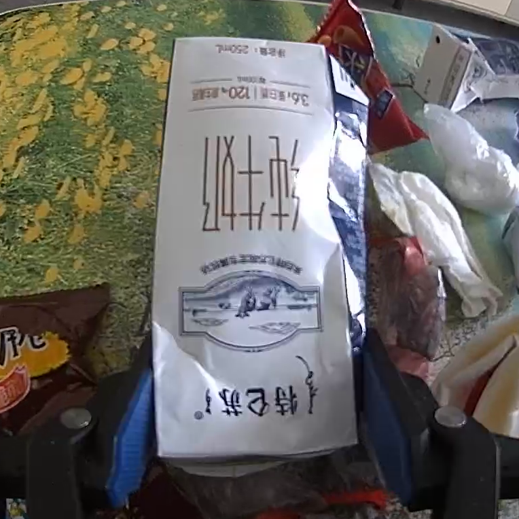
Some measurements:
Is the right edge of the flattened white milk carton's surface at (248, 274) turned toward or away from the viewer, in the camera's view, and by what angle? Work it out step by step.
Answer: Normal (right, down, forward): x=0.11, y=-0.24, z=-0.97
Result: Away by 5°.
